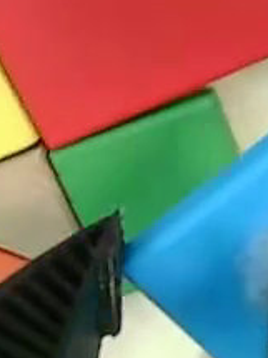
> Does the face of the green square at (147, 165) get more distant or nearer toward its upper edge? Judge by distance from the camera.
nearer
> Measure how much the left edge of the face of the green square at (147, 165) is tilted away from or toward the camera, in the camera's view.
4 degrees away
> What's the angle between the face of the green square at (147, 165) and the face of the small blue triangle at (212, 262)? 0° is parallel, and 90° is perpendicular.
8 degrees
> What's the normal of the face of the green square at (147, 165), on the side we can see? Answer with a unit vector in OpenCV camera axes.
[-0.07, 0.44, -0.89]
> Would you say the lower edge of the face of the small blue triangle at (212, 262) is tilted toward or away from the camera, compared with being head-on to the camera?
away
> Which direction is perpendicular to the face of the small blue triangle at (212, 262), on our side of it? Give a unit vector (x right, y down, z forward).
[0.07, 0.46, -0.89]
